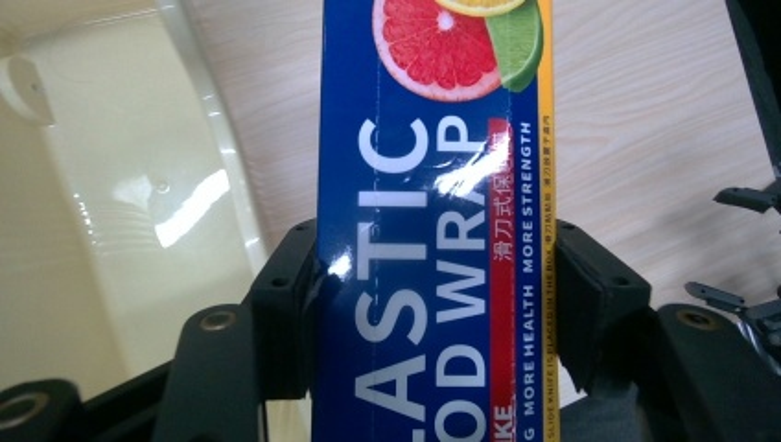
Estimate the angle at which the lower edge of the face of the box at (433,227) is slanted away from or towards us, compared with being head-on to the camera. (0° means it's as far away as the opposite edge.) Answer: Towards us by 6°.
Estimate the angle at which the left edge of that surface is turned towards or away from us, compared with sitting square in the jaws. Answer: Towards us by 2°.
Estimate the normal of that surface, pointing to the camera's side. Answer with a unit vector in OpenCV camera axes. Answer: x=0.03, y=-0.11, z=-0.99
